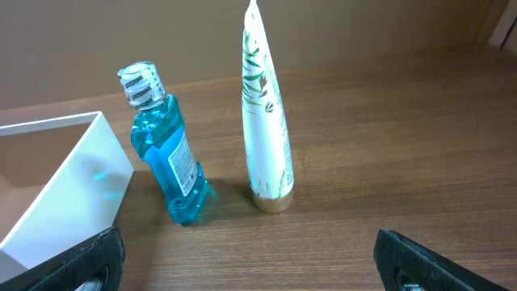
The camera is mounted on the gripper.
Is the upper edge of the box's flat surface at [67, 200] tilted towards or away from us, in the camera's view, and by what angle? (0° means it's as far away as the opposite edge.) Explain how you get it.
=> Normal (right, down, forward): x=1.00, y=-0.09, z=-0.05
Result: Away from us by 2°.
